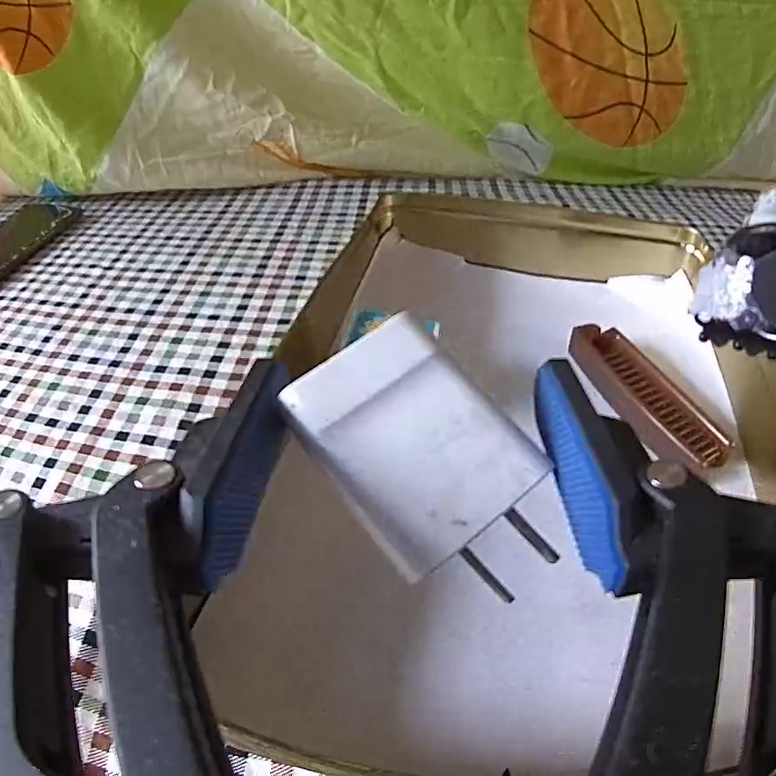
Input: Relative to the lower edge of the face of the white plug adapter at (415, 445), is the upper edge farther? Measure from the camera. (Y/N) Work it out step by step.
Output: Normal (right, down, forward): [-0.03, -0.32, -0.95]
Result: Y
